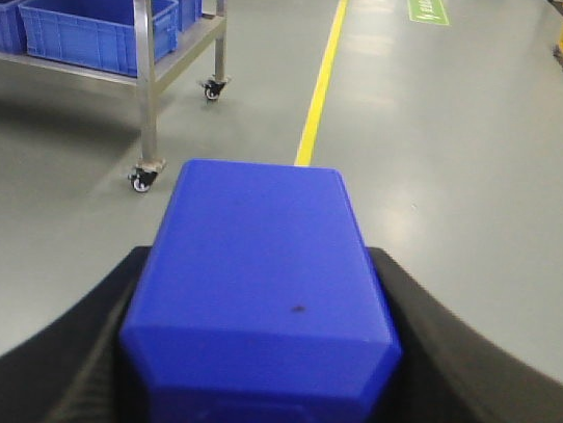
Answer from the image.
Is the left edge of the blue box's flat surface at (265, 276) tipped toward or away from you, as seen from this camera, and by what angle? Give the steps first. Normal (right, down, forward): [0.09, -0.83, -0.55]
Result: toward me by 6°
